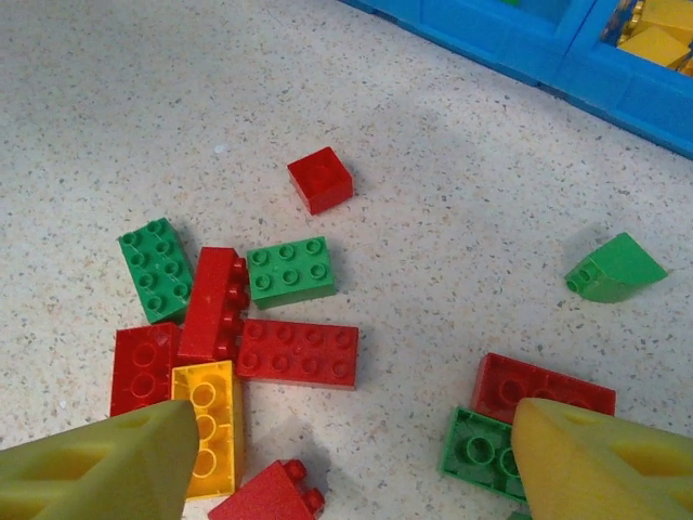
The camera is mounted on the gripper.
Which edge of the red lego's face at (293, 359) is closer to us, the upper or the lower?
The lower edge.

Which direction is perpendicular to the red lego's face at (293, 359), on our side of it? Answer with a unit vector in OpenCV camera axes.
(-0.03, -0.42, -0.91)

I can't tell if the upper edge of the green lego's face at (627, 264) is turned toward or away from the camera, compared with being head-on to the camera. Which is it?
Away.

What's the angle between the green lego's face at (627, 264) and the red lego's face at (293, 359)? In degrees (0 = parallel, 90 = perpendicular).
1°.

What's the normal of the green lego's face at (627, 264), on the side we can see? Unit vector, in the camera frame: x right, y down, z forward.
(-0.05, -0.41, -0.91)

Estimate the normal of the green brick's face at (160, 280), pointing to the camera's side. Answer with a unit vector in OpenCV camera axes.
(-0.03, -0.44, -0.90)

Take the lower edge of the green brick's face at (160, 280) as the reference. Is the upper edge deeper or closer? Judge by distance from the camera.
Deeper.

